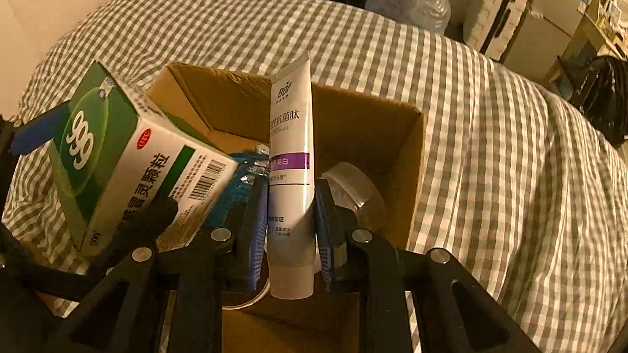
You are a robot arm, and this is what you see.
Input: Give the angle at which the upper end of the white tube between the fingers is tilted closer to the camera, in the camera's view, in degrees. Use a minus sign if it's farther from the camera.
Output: -6
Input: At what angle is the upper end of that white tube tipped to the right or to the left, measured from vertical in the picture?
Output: 1° to the right
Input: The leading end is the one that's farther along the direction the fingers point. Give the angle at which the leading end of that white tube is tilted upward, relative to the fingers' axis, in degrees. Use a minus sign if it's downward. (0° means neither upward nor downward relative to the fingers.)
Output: 57
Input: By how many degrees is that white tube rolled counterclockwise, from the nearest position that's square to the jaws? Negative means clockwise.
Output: -1
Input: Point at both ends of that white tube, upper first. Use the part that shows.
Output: <293, 53> and <287, 299>
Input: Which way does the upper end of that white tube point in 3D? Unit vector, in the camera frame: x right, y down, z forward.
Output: (0.00, -1.00, 0.09)
